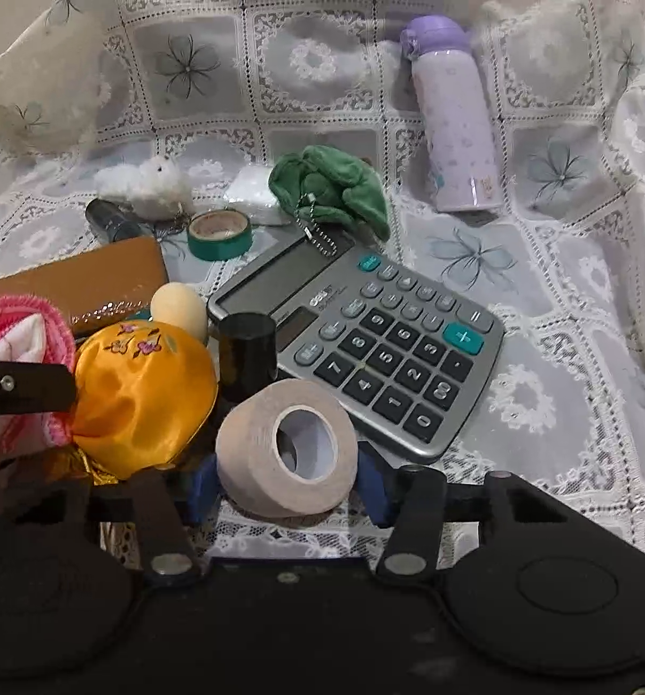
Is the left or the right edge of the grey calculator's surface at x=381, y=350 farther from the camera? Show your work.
Normal (right, down, forward): x=0.09, y=-0.63, z=-0.77
Result: Right.
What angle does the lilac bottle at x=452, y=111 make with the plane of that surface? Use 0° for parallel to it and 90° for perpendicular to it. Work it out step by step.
Ends: upper x=425, y=16; lower x=470, y=210
Axis, lower to upper (right, down, forward): x=-0.16, y=-0.93, z=-0.32
Other normal: x=0.09, y=-0.63, z=-0.77
Result: 55°.
